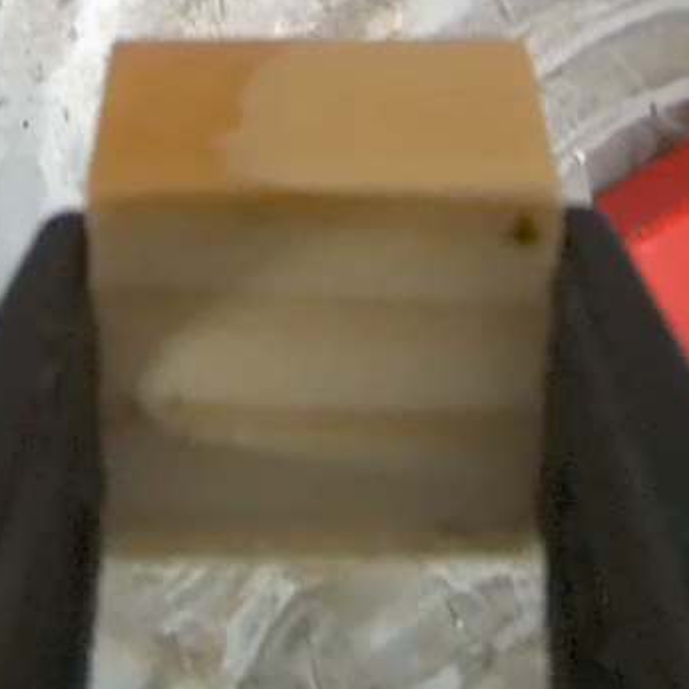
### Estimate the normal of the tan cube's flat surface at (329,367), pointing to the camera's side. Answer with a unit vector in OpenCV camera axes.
[0.06, 0.67, -0.74]

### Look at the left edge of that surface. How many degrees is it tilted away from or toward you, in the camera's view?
4 deg toward

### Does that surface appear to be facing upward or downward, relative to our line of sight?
down

